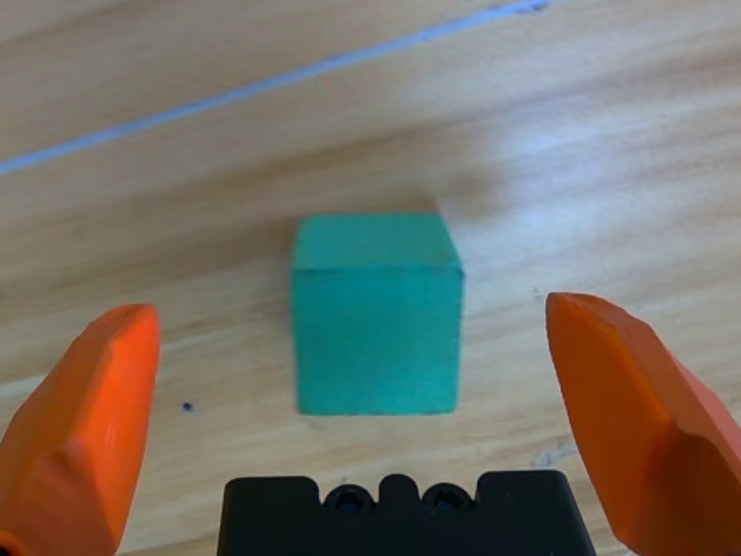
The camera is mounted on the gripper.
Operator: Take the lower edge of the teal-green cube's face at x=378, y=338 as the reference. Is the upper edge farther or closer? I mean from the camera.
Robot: closer
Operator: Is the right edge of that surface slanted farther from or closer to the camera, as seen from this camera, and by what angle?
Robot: farther from the camera by 2 degrees
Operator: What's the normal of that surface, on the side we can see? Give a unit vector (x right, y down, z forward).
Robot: (0.02, 0.37, -0.93)
